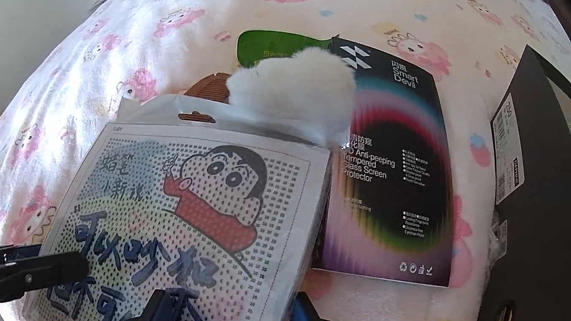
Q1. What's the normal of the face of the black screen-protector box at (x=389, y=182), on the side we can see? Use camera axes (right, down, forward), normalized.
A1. [0.08, -0.39, -0.92]

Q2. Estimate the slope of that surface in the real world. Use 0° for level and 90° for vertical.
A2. 12 degrees

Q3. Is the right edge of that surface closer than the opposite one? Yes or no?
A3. no

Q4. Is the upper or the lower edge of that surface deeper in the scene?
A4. upper

